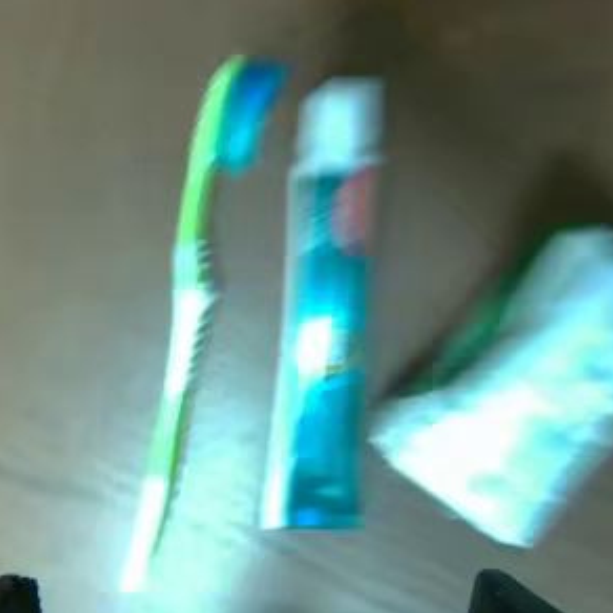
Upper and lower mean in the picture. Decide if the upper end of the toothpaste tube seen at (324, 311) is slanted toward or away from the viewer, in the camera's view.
Toward
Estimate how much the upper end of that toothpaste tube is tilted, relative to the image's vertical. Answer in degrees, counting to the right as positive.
5
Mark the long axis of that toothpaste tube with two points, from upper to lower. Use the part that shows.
(343, 77) and (306, 532)
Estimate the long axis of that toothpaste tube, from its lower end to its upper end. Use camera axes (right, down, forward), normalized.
x=0.07, y=-0.96, z=-0.27
